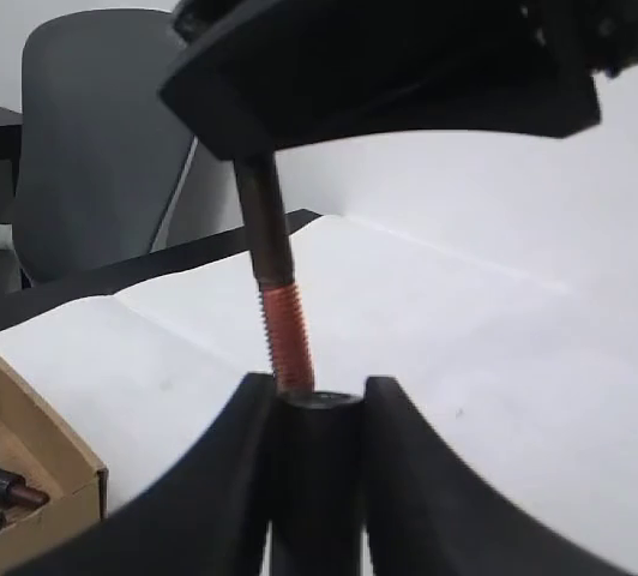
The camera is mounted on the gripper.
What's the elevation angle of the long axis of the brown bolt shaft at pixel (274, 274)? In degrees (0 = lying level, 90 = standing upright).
66 degrees
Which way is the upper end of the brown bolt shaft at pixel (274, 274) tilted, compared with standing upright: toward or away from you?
away
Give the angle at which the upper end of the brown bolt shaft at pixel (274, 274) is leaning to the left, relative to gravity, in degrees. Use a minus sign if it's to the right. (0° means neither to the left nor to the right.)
16
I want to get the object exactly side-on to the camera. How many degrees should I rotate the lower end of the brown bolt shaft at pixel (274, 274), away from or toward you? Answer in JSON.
{"turn": "toward", "degrees": 5}
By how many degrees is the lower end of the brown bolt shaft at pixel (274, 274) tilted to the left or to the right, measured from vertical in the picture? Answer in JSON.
{"direction": "right", "degrees": 12}
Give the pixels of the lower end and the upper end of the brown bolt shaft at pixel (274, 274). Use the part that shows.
(299, 391) and (250, 156)
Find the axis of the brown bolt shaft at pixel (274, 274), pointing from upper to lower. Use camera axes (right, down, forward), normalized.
(0.20, 0.97, 0.13)
